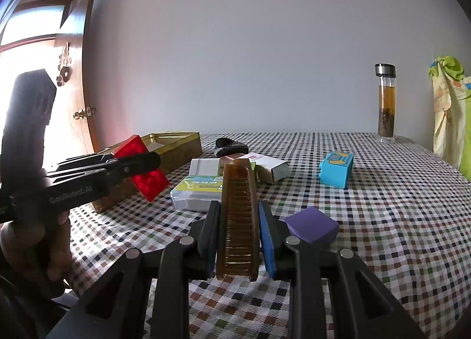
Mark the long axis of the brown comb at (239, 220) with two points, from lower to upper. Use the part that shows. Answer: (239, 281) and (238, 158)
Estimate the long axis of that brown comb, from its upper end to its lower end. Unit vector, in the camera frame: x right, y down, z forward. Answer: x=-0.01, y=0.70, z=-0.71
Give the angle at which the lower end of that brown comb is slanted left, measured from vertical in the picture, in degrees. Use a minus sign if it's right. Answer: 0
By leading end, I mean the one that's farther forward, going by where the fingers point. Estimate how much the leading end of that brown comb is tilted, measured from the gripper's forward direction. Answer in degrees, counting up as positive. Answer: 26
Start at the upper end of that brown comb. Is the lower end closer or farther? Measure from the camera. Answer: Closer
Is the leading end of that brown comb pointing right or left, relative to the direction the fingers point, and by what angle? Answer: 0°
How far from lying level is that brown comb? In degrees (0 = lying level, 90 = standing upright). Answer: 21°
